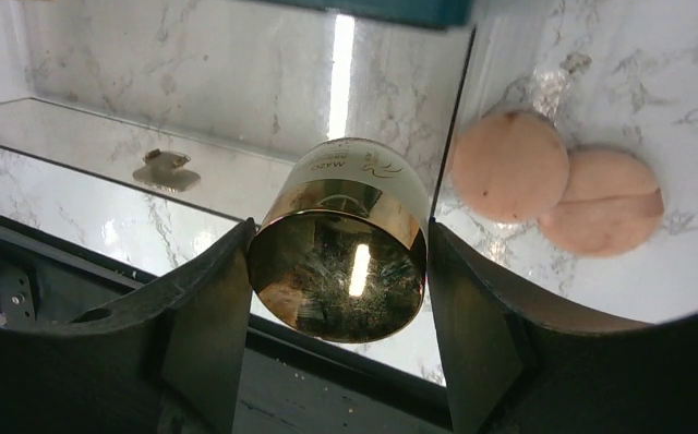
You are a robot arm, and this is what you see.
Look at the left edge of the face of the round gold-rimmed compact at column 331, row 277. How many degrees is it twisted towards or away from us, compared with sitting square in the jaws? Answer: 12 degrees away.
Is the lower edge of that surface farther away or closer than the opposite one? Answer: Farther away.
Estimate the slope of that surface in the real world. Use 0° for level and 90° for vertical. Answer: 8 degrees.
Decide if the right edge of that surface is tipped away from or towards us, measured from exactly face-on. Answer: Towards.
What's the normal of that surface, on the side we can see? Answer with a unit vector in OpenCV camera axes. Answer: (-0.19, 0.49, -0.85)
